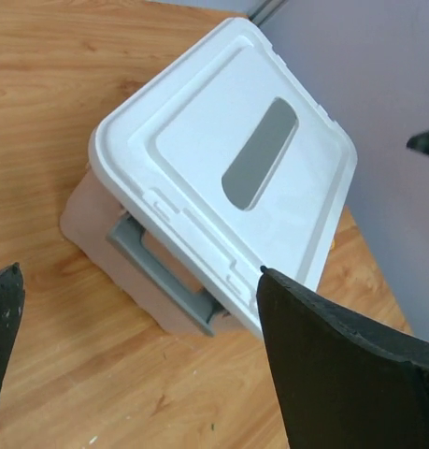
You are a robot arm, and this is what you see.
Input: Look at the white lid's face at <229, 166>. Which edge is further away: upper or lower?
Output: Upper
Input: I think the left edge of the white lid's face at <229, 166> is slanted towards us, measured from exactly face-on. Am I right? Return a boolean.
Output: True
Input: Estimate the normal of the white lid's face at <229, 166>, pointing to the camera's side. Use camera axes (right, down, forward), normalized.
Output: (0.64, -0.35, -0.68)
